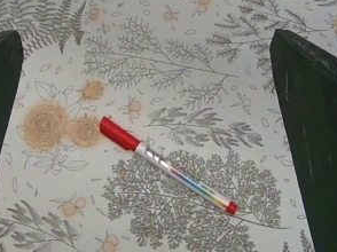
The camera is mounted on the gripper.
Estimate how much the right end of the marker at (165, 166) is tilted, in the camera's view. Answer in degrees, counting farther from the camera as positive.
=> -2
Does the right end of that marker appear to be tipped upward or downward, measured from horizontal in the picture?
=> Down.
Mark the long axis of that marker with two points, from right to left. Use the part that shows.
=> (236, 212) and (99, 123)
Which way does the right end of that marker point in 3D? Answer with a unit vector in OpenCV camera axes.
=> x=0.86, y=0.51, z=-0.07
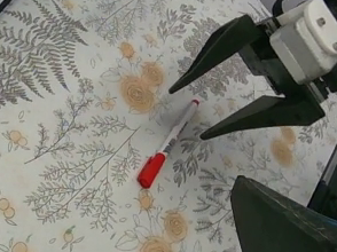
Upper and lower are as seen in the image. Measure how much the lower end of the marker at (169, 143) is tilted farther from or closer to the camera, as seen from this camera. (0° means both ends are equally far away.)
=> Closer by 50°.
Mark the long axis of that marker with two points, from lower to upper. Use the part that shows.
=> (140, 185) and (197, 100)
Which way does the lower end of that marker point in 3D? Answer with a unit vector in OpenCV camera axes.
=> x=-0.36, y=0.52, z=-0.78
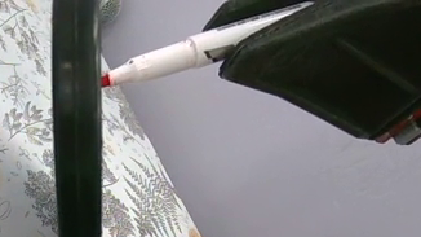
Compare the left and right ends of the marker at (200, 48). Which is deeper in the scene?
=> Right.
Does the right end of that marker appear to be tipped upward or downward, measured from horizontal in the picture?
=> Up.
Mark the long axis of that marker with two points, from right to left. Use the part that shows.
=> (312, 4) and (101, 86)
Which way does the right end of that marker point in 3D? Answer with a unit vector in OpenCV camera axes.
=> x=0.86, y=-0.31, z=0.41
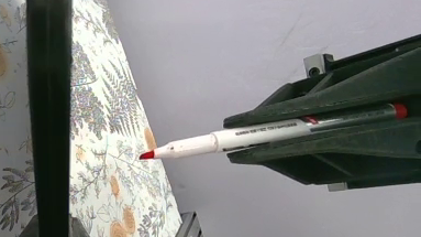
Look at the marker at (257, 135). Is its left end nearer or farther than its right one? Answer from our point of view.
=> Nearer.
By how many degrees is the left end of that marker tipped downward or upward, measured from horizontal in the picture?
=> Down by 11°.
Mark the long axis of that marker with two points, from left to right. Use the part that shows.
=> (140, 157) and (406, 107)
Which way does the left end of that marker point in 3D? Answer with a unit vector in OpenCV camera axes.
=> x=-0.90, y=0.15, z=-0.41
